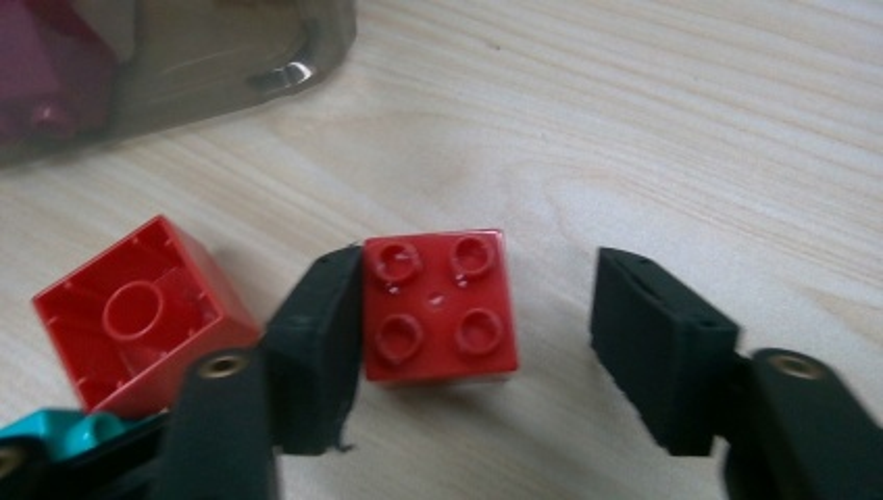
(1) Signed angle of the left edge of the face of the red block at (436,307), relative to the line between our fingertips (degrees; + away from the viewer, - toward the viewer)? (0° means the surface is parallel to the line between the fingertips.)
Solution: 7
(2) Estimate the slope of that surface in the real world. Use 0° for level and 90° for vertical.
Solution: 5 degrees
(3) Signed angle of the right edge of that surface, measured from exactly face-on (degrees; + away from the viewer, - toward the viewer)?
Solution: -7
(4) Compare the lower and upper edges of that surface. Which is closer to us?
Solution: Lower
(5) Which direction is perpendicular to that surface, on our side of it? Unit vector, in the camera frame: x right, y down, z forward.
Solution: x=-0.11, y=-0.33, z=-0.94
